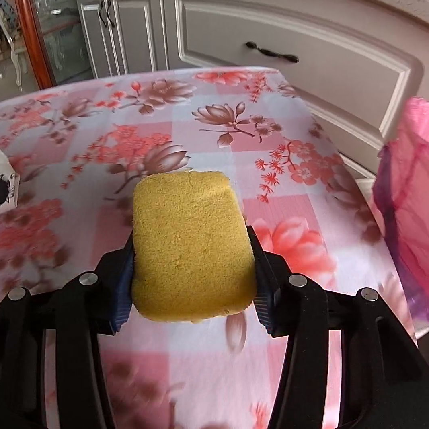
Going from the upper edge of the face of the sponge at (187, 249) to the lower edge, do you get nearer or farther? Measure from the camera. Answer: Nearer
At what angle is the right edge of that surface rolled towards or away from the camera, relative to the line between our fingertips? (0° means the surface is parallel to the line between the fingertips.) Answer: Towards by 3°
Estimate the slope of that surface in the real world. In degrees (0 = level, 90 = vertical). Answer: 7°
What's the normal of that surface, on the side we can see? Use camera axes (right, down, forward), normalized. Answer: (0.02, -0.46, -0.89)
